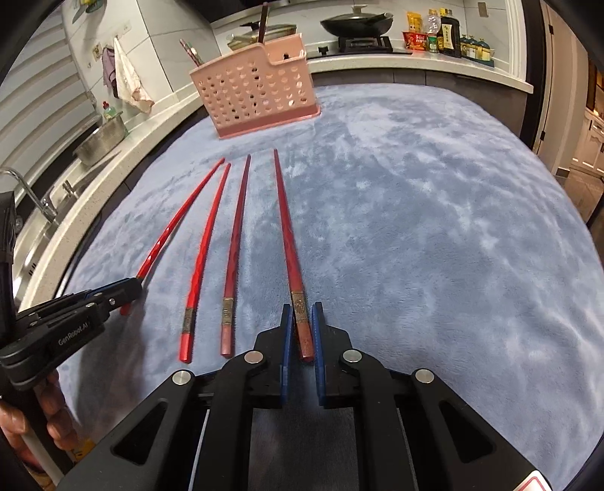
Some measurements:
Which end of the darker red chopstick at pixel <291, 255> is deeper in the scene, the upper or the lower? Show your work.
Ends: lower <309, 361>; upper <275, 149>
Axis, upper to lower (right, down, forward): [0.15, 0.72, -0.68]
Result: the upper end
